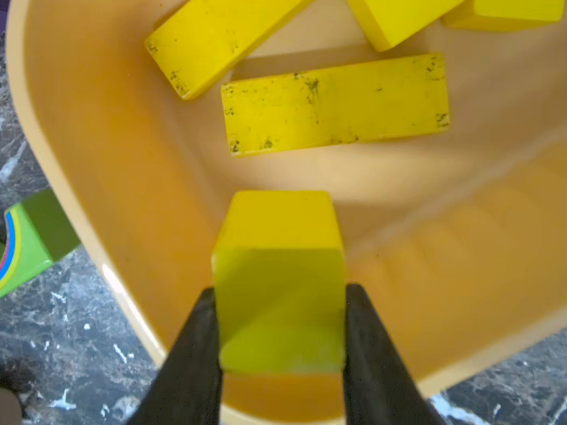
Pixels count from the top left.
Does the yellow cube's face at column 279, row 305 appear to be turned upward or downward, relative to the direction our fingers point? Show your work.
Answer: Normal (right, down, forward): (-0.03, 0.43, -0.90)
Fingers: (0.00, -0.68, 0.74)
Result: Upward
